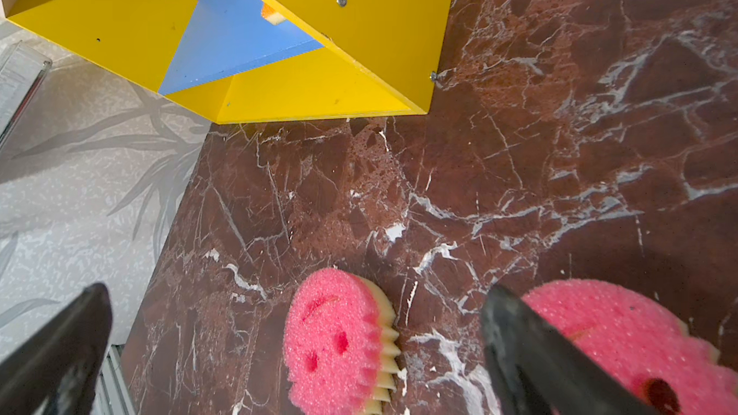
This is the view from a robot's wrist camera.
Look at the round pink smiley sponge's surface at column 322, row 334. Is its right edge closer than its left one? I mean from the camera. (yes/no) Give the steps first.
Normal (right, down, forward): [-0.63, -0.27, -0.73]
Result: yes
